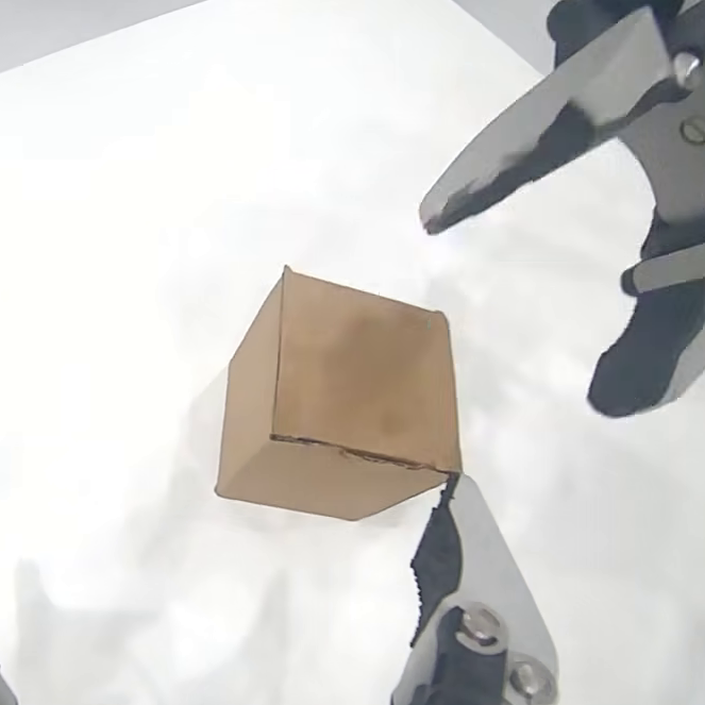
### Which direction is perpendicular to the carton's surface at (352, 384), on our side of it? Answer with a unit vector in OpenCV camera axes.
(0.47, -0.47, -0.75)

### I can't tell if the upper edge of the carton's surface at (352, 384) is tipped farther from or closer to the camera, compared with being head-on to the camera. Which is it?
farther

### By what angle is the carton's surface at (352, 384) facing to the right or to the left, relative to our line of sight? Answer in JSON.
{"direction": "right", "degrees": 31}

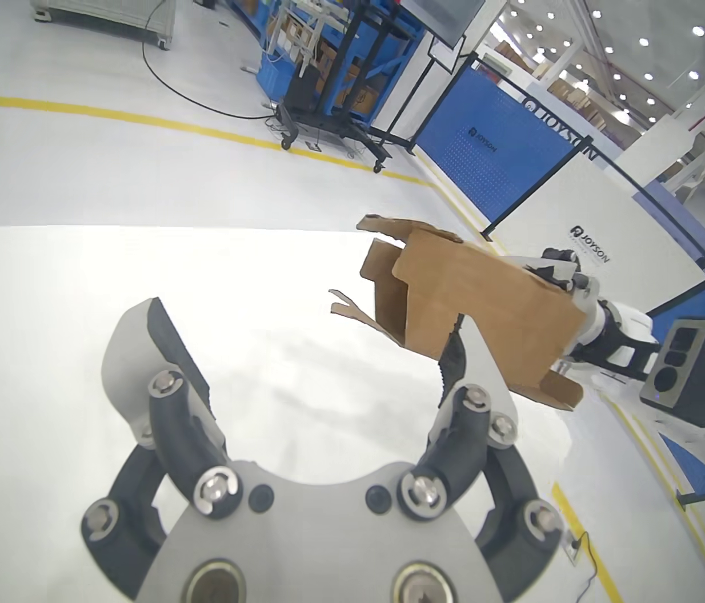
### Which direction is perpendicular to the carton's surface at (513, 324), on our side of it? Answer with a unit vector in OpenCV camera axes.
(0.18, 0.30, -0.94)

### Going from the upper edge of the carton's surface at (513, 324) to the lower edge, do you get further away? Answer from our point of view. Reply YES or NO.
YES

